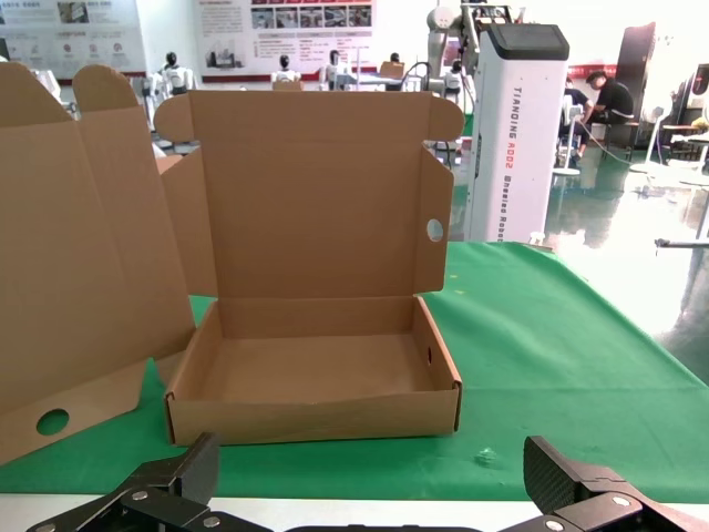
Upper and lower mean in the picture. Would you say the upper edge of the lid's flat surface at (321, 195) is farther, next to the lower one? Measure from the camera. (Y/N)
N
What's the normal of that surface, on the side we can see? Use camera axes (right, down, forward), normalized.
x=0.07, y=0.40, z=-0.91
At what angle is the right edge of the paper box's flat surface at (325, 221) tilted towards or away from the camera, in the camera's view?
away by 1°
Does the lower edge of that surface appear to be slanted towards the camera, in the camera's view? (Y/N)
N
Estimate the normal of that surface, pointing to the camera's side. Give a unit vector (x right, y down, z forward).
x=0.08, y=0.39, z=-0.92
